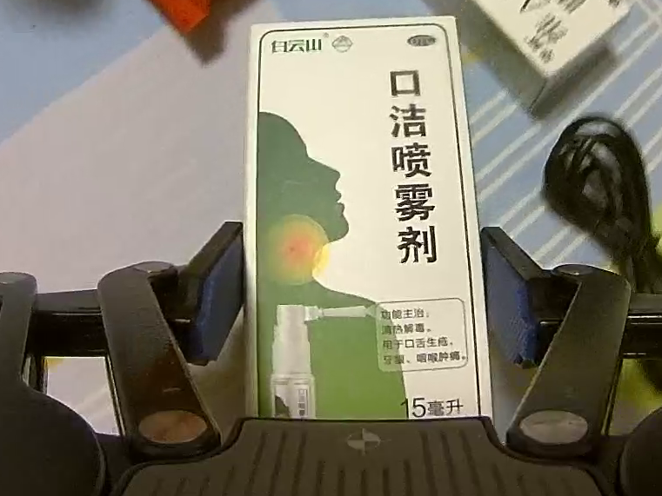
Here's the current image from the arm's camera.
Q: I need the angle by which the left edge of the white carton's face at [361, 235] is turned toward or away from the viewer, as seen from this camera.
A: Away from the viewer by 2 deg.
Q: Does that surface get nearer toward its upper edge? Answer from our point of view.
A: No.
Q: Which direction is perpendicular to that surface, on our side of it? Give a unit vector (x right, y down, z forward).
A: x=-0.08, y=-0.20, z=-0.98
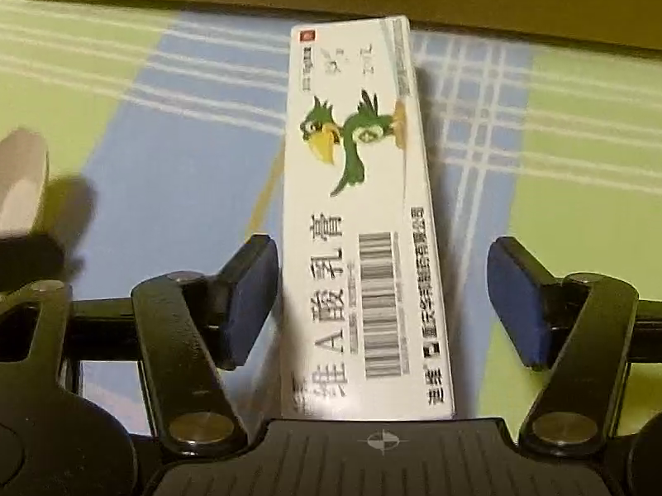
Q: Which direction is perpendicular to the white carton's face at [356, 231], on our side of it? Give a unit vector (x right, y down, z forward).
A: x=-0.13, y=-0.45, z=-0.88
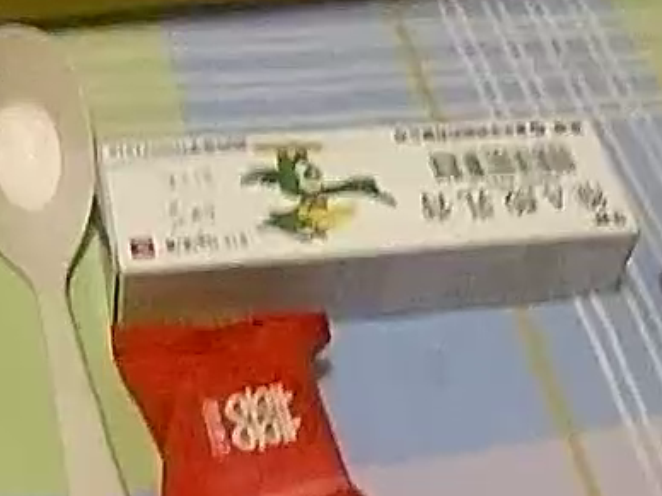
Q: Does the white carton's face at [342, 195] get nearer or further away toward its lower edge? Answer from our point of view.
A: Nearer.
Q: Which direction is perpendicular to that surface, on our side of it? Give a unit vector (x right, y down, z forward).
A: x=0.17, y=-0.60, z=-0.78
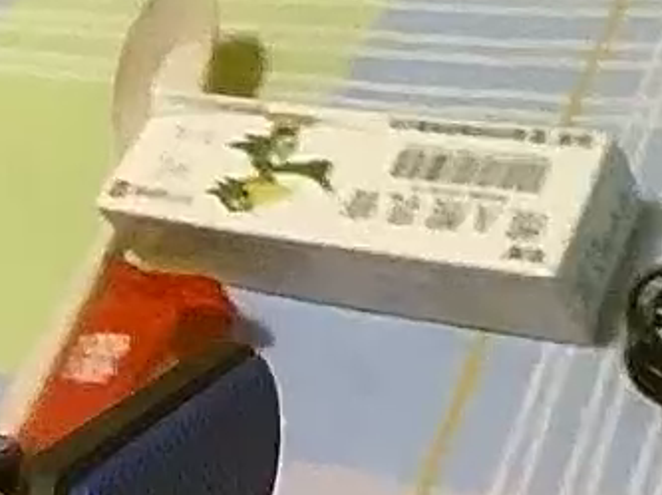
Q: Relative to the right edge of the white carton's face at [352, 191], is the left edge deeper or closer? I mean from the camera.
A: Deeper.
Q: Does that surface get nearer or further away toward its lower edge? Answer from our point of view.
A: Nearer.
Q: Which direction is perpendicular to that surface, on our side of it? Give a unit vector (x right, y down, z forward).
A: x=-0.40, y=-0.58, z=-0.70
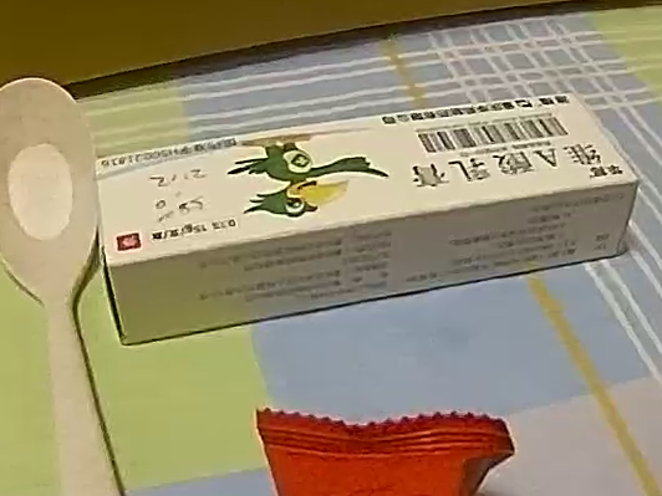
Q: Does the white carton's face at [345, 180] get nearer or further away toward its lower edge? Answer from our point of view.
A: Nearer.
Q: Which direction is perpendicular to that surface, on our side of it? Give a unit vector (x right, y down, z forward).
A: x=0.02, y=-0.71, z=-0.70
